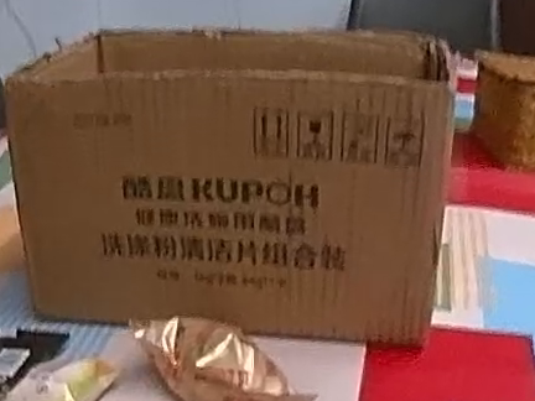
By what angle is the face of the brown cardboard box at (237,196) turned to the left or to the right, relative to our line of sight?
13° to the left
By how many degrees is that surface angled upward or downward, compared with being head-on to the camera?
23° downward
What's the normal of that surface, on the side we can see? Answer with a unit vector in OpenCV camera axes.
x=-0.17, y=0.38, z=-0.91
